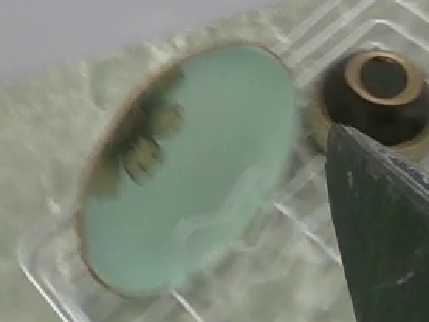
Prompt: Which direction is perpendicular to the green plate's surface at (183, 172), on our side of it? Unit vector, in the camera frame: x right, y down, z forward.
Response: x=0.56, y=0.34, z=-0.75

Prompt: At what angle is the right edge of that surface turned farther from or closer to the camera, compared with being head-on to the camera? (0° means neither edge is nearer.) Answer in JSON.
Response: {"direction": "farther", "degrees": 34}

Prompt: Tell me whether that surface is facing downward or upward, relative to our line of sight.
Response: Down.

